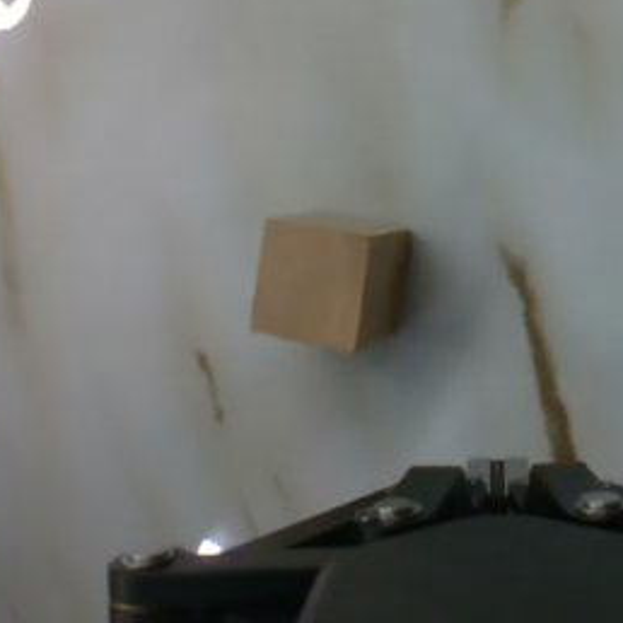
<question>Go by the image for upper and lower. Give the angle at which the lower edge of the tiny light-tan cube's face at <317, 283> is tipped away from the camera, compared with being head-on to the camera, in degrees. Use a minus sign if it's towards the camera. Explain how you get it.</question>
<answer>Normal (right, down, forward): [-0.39, 0.12, -0.91]
Result: 6</answer>
